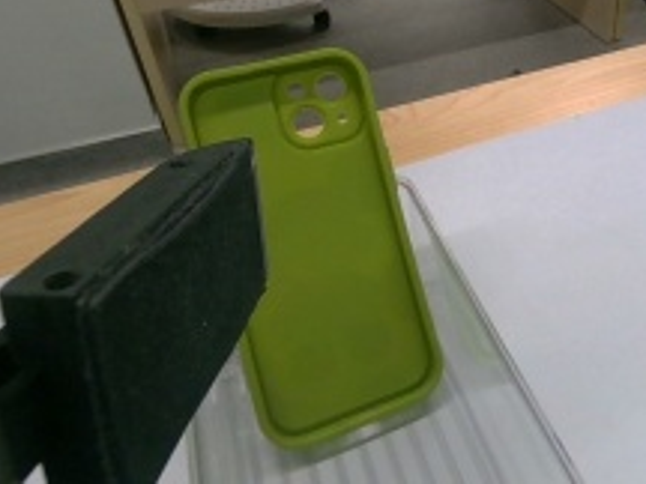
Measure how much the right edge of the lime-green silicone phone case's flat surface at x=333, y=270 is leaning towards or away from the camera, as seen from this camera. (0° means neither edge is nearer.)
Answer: 3° away
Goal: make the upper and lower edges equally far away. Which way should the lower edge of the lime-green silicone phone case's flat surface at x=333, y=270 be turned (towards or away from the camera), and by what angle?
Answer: Turn it 6° towards the camera
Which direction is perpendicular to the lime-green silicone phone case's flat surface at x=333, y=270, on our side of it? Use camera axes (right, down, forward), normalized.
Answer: [0.04, 0.06, -1.00]
